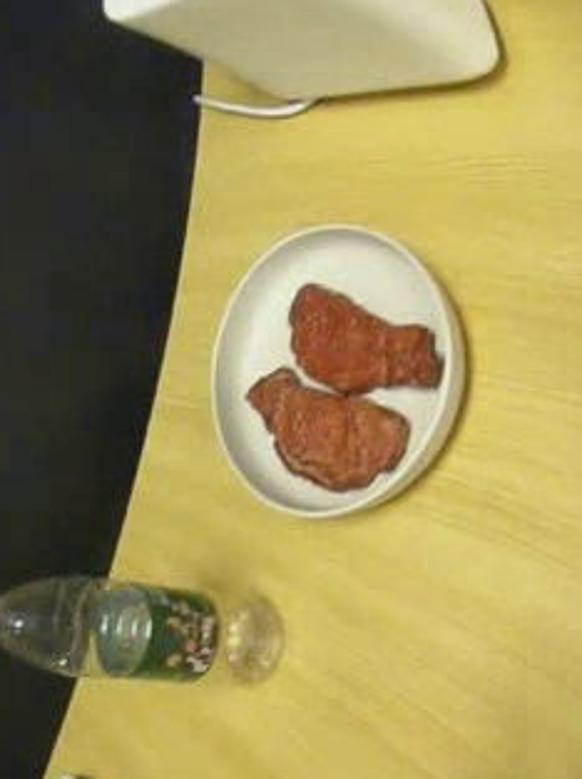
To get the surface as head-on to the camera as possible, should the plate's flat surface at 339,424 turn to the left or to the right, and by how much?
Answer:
turn it 39° to the right
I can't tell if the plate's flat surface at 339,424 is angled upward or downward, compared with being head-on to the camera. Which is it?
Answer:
upward
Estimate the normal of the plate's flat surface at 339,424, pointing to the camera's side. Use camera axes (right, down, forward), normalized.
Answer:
x=-0.67, y=-0.18, z=-0.72
